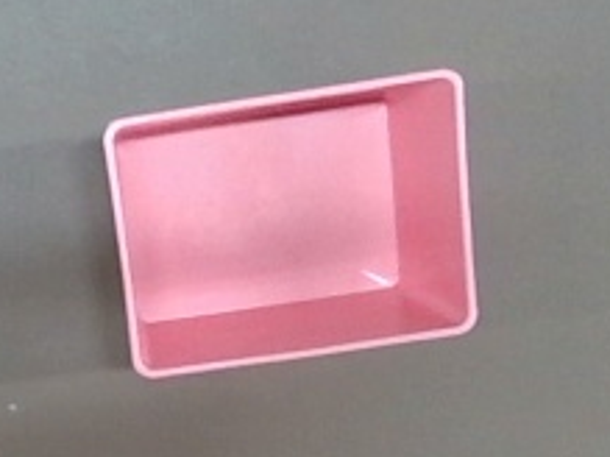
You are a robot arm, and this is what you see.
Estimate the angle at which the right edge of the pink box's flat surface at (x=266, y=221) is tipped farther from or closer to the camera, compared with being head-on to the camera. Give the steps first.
Normal (right, down, forward): x=0.25, y=0.11, z=-0.96
Result: Farther from the camera by 13 deg

